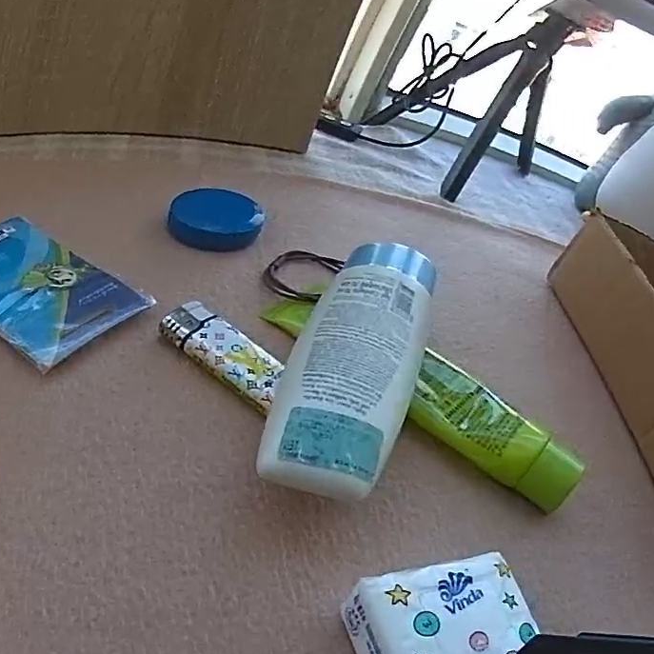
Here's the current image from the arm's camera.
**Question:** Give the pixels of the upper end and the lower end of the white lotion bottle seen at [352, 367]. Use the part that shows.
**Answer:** [396, 242] and [311, 495]

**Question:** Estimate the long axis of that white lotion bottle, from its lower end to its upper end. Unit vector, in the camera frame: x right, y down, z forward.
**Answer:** (0.24, -0.61, 0.76)

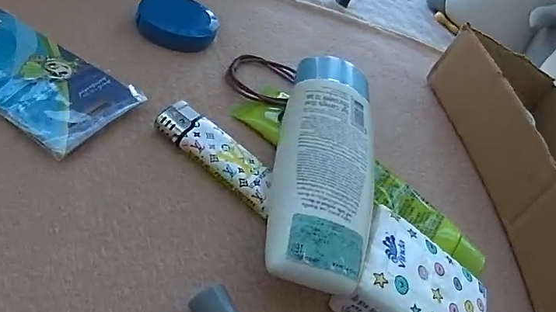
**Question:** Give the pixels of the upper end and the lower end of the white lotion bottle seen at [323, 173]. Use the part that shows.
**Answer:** [329, 55] and [309, 290]

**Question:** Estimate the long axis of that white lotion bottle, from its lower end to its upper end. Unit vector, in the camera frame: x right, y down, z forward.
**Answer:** (0.13, -0.71, 0.70)

